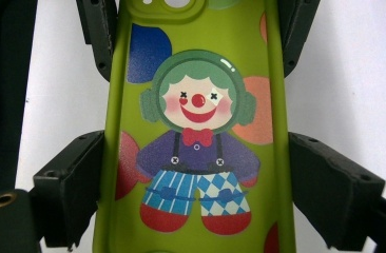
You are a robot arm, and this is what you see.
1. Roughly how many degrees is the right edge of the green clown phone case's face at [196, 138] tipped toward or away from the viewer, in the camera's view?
Away by 5°.
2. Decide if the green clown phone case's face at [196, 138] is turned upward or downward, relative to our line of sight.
Up.
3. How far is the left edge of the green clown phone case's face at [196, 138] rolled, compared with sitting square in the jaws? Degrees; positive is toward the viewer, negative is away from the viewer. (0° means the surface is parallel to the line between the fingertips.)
-2
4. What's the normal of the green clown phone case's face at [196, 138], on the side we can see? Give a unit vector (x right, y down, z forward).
[0.07, -0.20, -0.98]
